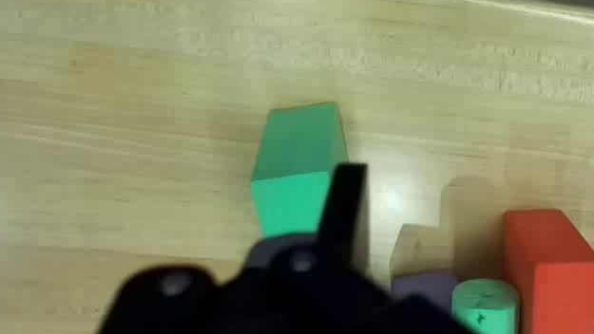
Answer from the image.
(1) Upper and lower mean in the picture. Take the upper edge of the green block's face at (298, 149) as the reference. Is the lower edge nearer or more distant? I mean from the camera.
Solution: nearer
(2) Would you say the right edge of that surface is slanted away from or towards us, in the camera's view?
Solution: towards us
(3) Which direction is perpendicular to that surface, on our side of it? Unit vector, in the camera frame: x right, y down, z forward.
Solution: (-0.23, -0.87, -0.44)
